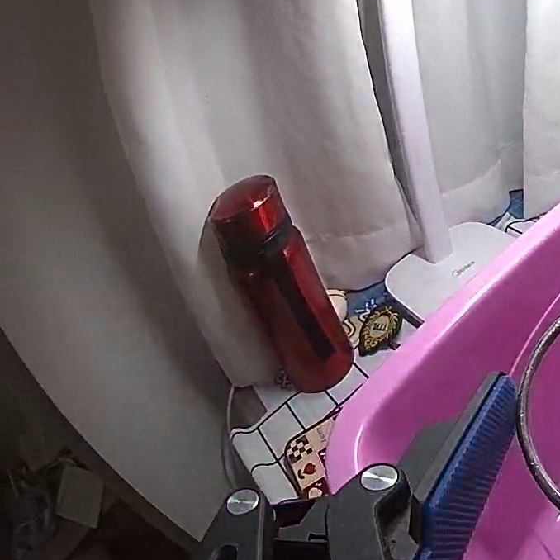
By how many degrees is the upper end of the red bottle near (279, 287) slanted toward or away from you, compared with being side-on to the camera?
Toward me by 27 degrees
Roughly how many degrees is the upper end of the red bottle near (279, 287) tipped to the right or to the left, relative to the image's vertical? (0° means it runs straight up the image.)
To the left by 25 degrees
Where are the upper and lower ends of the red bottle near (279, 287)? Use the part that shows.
(236, 182) and (333, 387)
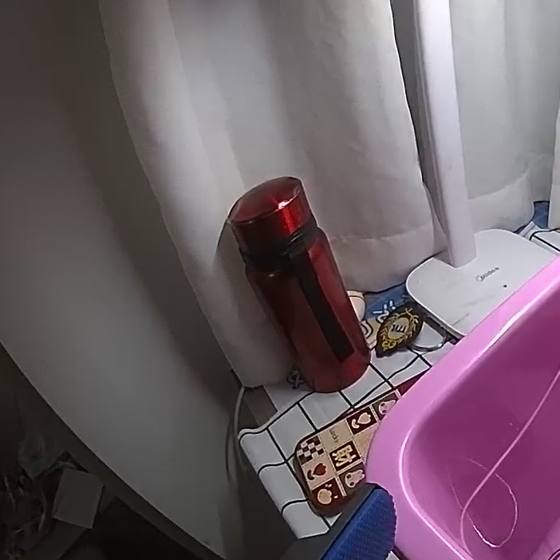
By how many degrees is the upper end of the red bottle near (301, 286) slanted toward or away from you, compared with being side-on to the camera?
Toward me by 28 degrees
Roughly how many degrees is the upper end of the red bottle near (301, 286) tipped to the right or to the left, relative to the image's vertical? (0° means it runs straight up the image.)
To the left by 23 degrees
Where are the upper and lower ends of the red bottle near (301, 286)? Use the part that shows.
(261, 183) and (348, 387)
